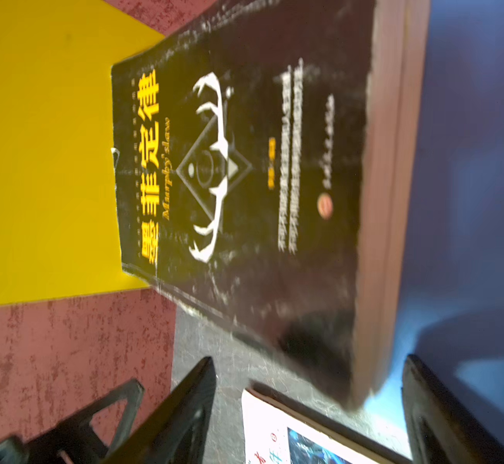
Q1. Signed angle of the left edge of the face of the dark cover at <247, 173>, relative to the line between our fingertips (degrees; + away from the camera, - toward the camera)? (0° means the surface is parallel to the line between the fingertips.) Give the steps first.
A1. Normal (right, down, forward): (-0.77, 0.06, -0.64)
Line between the fingertips: (0.98, 0.00, -0.19)
Result: 40

